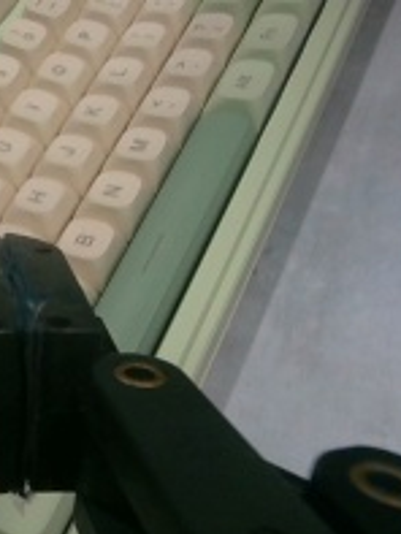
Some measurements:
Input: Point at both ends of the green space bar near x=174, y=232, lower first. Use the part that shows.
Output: x=114, y=346 and x=241, y=103
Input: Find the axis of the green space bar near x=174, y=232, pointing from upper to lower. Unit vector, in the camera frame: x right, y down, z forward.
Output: (-0.33, 0.75, -0.58)
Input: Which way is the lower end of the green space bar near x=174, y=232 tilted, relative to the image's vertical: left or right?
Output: left
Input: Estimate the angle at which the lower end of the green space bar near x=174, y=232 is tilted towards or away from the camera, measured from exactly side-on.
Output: towards by 39 degrees
